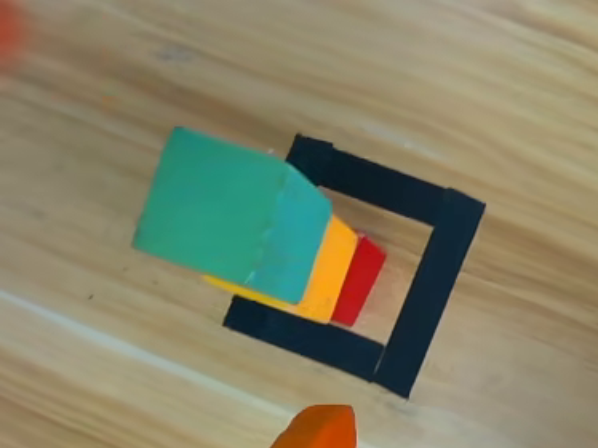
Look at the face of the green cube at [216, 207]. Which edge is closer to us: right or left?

right

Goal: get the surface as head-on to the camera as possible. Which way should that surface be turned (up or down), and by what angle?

turn it 16 degrees down

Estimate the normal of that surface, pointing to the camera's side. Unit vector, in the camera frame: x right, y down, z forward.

[-0.36, -0.23, -0.90]

